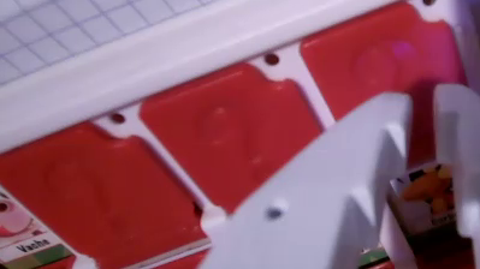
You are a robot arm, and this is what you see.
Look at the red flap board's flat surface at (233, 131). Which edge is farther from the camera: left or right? left
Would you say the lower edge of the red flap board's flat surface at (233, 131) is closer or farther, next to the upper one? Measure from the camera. farther
